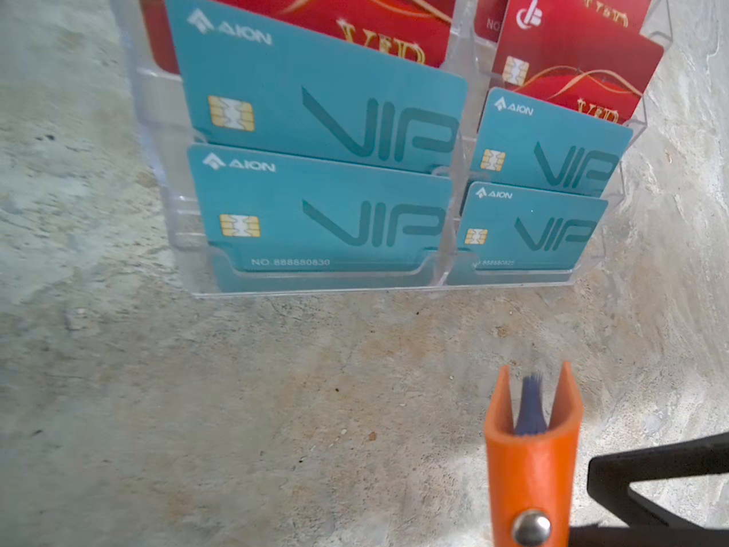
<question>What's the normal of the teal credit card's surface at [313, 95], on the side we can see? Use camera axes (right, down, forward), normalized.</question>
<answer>(0.21, 0.63, -0.75)</answer>
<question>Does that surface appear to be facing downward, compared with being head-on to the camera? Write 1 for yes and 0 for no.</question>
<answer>1</answer>
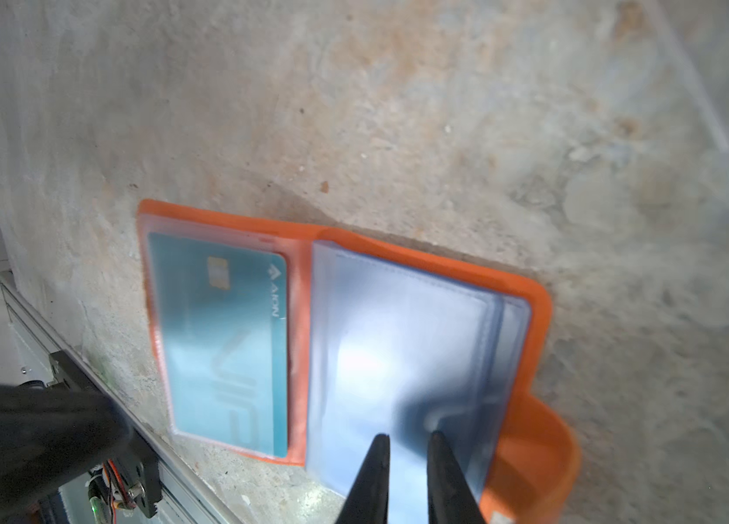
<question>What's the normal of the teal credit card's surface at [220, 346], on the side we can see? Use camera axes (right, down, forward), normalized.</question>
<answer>(-0.31, 0.25, -0.92)</answer>
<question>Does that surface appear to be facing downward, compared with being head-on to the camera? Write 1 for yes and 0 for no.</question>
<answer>1</answer>
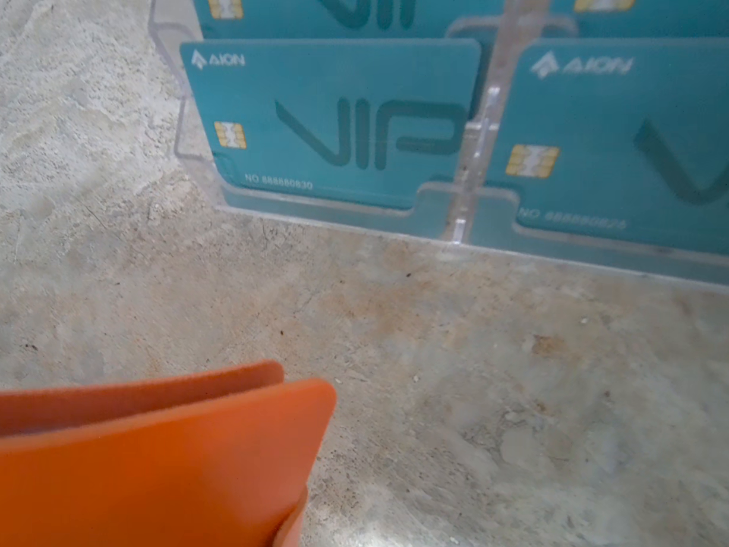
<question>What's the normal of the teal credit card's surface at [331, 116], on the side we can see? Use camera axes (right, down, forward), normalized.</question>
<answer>(-0.28, 0.70, -0.66)</answer>
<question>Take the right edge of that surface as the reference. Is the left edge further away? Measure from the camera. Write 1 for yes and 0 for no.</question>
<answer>1</answer>
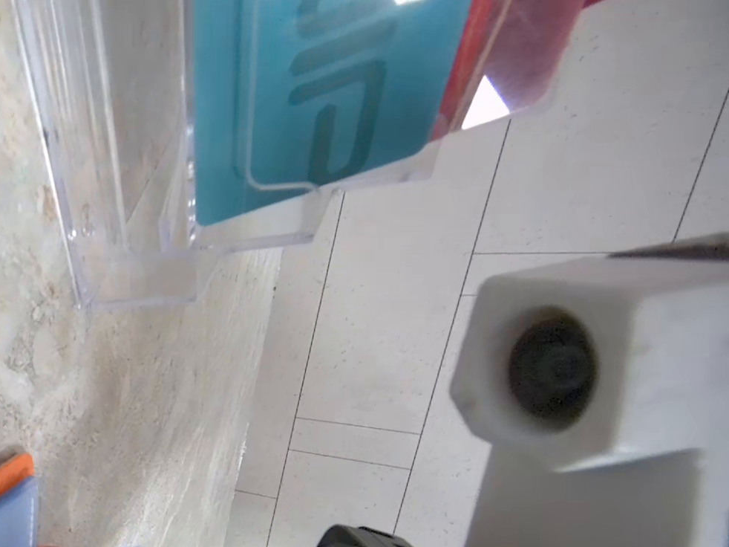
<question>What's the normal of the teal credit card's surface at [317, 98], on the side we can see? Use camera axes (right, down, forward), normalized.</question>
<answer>(0.48, 0.54, -0.69)</answer>
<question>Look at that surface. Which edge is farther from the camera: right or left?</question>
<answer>the right edge</answer>
